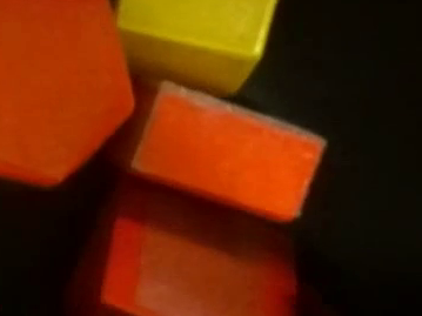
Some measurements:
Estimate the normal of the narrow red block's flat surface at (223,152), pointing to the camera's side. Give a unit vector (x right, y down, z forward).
x=0.21, y=0.07, z=-0.98
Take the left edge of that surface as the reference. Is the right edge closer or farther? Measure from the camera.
farther
